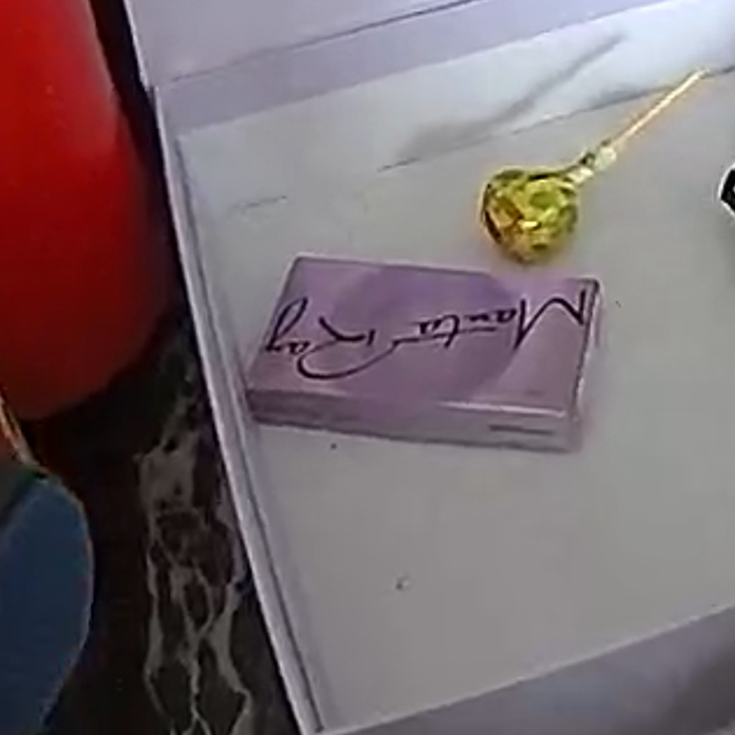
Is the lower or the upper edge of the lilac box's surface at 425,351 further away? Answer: The upper edge
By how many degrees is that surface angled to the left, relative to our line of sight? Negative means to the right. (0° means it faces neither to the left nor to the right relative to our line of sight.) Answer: 12
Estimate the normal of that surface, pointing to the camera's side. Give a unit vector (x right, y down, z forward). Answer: (-0.18, -0.65, -0.74)
